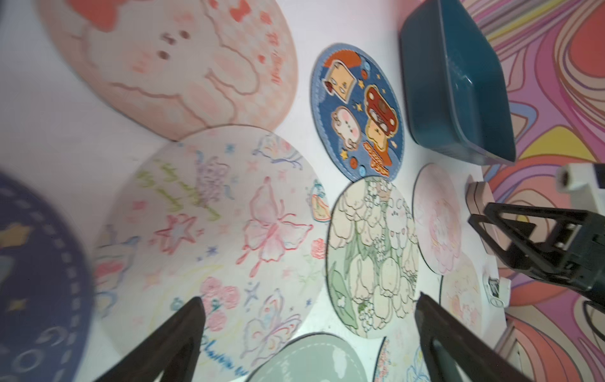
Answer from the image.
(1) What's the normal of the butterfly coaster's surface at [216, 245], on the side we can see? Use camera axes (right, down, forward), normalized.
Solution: (0.57, -0.12, -0.81)
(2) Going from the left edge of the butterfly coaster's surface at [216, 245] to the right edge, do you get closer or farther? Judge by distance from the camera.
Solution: farther
